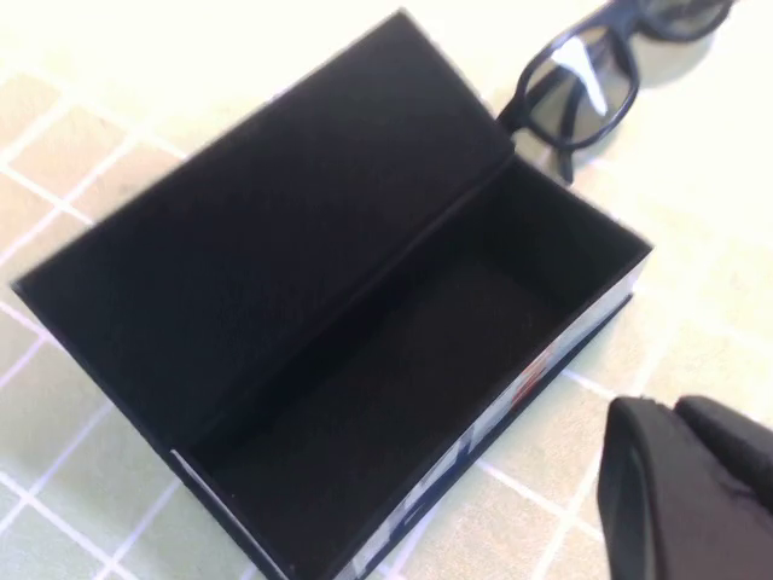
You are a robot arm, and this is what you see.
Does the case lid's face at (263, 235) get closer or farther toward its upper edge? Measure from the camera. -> Farther
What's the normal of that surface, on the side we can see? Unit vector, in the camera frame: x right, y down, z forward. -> x=0.18, y=-0.26, z=-0.95
